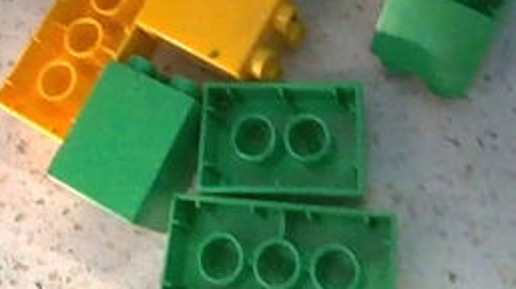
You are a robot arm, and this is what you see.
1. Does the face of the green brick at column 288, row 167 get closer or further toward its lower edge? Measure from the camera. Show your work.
Normal (right, down, forward): (-0.15, -0.27, -0.95)
Result: Closer.
